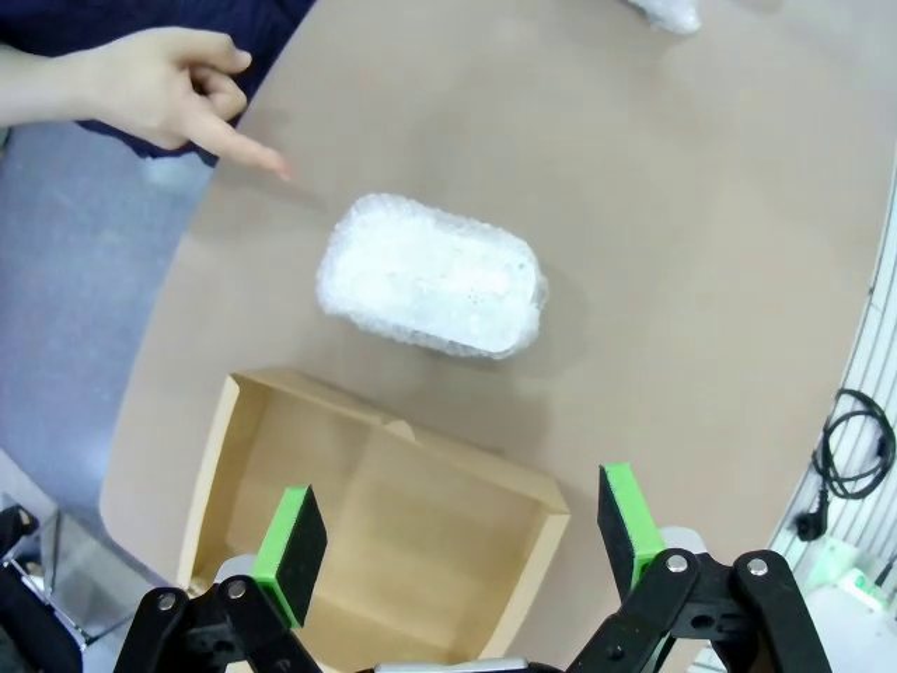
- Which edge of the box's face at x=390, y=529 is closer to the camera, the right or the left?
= Right.
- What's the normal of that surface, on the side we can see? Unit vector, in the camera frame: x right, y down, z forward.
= (-0.07, -0.02, -1.00)
